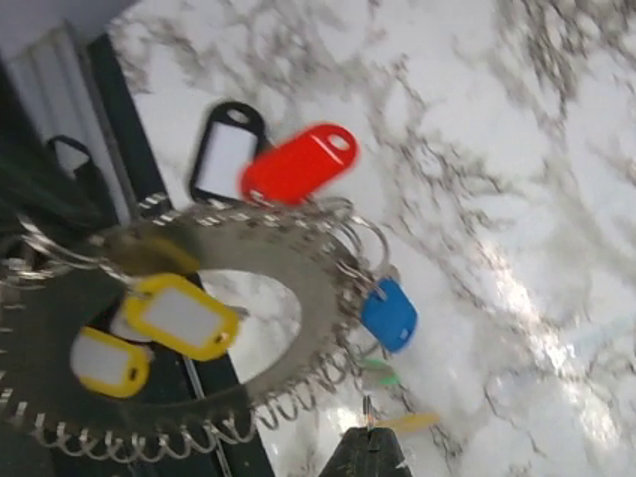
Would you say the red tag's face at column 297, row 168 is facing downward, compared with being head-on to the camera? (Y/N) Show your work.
Normal (right, down, forward): (0.15, -0.51, -0.85)
Result: N
